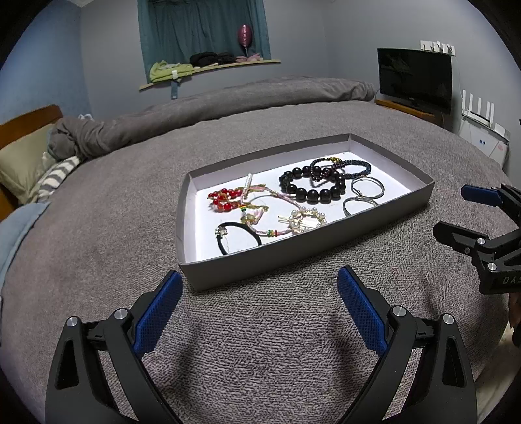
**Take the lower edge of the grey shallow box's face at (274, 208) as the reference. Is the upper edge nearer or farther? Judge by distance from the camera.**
farther

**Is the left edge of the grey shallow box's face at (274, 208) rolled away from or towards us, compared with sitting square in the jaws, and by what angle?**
9 deg away

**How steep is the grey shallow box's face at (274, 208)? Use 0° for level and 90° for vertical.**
1 deg

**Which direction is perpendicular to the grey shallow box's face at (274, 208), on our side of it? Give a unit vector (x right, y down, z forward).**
[-0.15, -0.79, -0.60]

